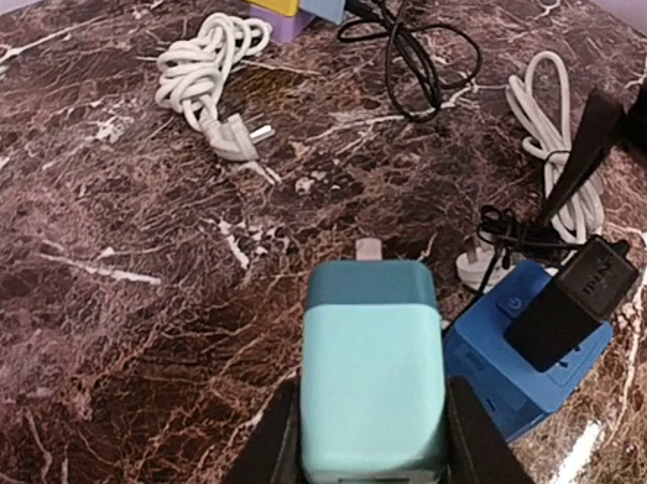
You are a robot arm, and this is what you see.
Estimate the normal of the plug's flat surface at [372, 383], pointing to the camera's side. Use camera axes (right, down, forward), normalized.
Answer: [-0.06, -0.59, -0.80]
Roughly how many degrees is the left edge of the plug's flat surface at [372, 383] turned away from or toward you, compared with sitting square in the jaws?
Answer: toward by 1°
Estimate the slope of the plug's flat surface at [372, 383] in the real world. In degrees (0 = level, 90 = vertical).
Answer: 11°
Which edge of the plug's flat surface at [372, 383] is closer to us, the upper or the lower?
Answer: lower
